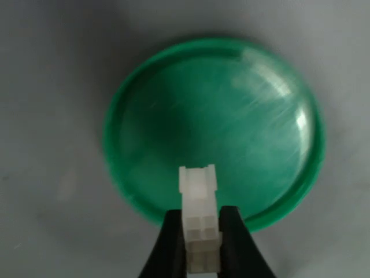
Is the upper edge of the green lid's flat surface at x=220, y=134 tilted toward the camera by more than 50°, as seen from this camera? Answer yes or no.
No.
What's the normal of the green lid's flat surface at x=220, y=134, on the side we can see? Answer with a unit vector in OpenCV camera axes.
[-0.09, 0.49, -0.87]
